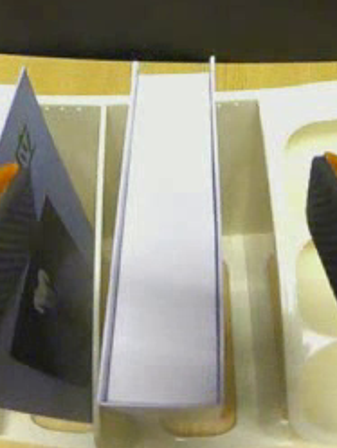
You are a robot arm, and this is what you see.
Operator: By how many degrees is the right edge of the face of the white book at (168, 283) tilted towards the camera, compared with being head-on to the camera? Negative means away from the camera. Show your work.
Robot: Normal (right, down, forward): (-0.03, -0.46, -0.89)
Result: 2
